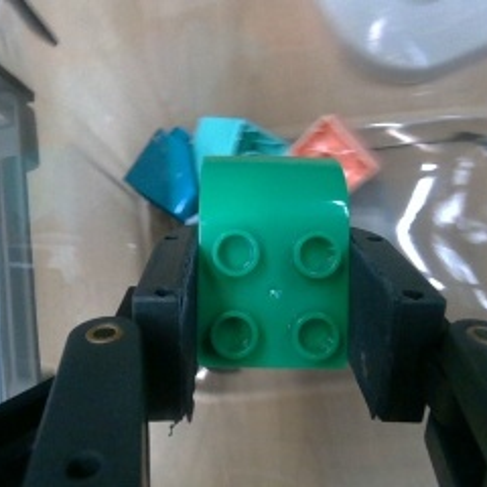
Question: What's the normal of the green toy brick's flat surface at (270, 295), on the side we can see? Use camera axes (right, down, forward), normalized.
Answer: x=0.02, y=0.03, z=-1.00

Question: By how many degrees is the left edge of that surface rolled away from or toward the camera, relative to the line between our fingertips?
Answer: Away from the camera by 2 degrees.

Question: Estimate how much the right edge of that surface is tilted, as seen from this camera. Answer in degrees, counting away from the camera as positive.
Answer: 5

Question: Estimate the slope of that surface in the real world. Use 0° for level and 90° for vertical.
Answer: 8 degrees.

